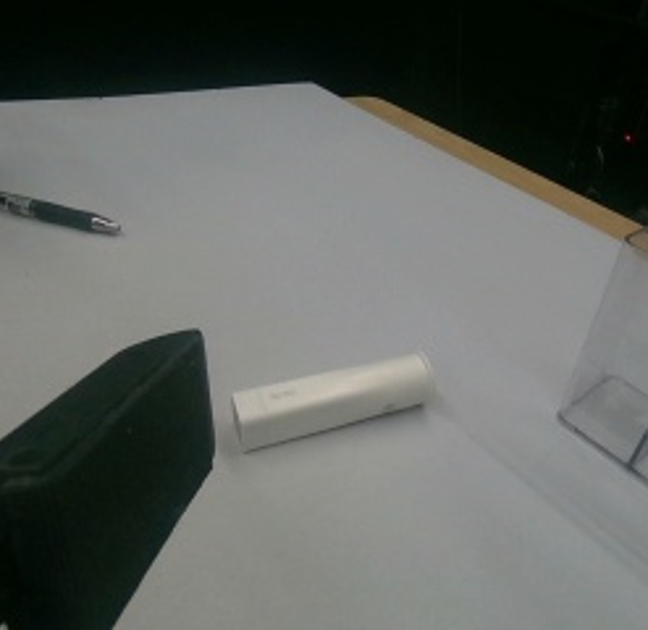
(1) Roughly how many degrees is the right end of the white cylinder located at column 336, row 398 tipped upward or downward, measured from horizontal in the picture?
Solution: upward by 16 degrees
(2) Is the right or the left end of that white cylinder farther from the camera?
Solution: the right end
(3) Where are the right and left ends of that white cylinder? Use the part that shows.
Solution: column 431, row 372 and column 237, row 426
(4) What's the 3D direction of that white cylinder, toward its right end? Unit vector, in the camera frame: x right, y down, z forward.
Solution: (0.94, -0.20, 0.29)
